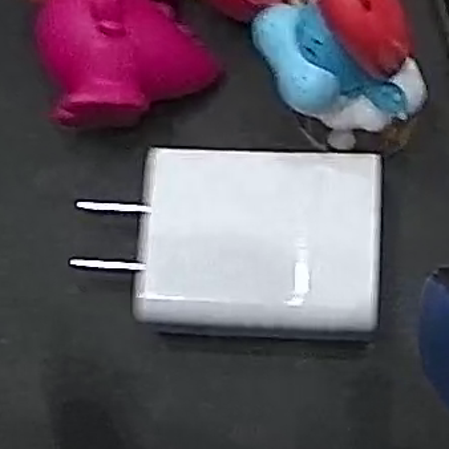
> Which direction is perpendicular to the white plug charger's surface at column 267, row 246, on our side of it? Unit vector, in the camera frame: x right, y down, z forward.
x=-0.12, y=-0.18, z=-0.98
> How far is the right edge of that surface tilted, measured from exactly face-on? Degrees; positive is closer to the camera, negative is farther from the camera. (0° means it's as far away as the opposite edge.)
4
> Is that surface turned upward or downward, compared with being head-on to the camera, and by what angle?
9° upward
